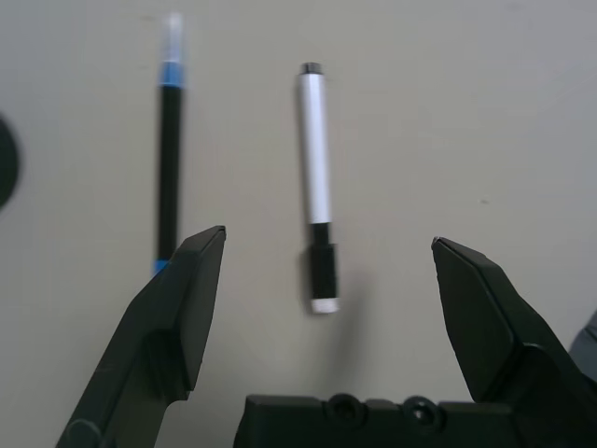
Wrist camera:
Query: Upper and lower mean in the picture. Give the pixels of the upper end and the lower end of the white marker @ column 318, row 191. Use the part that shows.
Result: column 311, row 62 and column 325, row 313
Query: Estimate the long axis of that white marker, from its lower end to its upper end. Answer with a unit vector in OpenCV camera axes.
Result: x=-0.06, y=-1.00, z=-0.03
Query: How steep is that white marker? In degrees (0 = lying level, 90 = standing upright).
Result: 1 degree
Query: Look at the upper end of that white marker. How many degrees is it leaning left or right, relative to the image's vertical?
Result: left by 3 degrees
